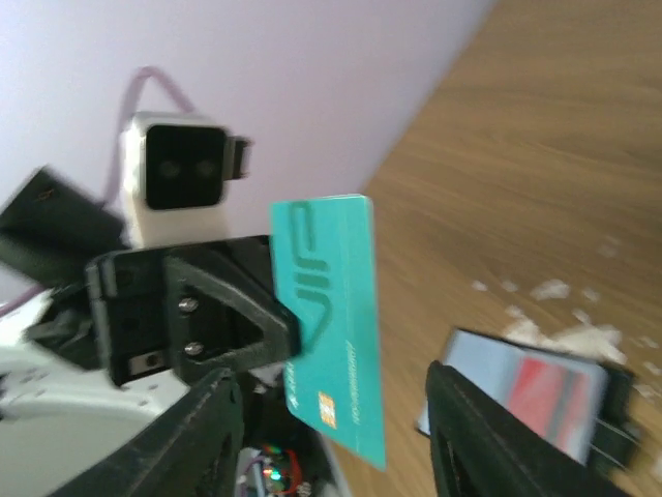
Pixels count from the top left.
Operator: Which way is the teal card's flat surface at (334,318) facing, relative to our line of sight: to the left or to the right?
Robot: left
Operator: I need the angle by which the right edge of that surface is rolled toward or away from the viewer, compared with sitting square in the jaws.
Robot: 47 deg toward
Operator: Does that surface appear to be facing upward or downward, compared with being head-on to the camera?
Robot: down
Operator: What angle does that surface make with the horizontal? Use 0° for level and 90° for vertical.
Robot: 36 deg
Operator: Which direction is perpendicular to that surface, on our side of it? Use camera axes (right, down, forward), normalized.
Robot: [-0.74, 0.11, -0.66]
